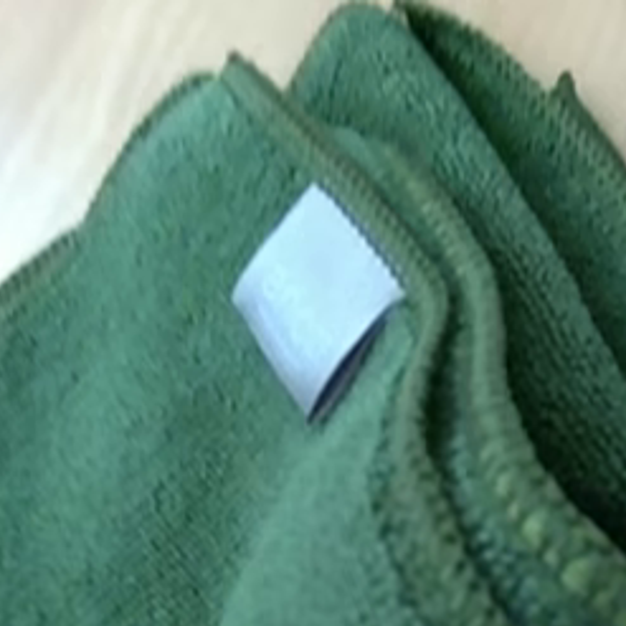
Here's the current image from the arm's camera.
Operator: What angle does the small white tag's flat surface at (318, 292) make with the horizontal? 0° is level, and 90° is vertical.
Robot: 20°
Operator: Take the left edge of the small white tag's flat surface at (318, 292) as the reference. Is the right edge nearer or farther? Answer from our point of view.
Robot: nearer
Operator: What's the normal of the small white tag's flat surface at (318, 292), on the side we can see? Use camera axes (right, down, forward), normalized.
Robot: (-0.72, -0.22, -0.65)
